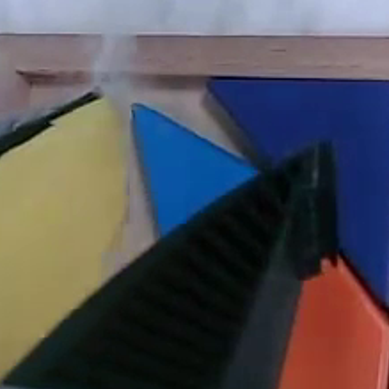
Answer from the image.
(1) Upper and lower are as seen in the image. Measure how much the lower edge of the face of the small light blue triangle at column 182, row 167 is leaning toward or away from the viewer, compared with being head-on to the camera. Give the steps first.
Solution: Normal (right, down, forward): (-0.39, -0.02, -0.92)
Result: toward by 3 degrees
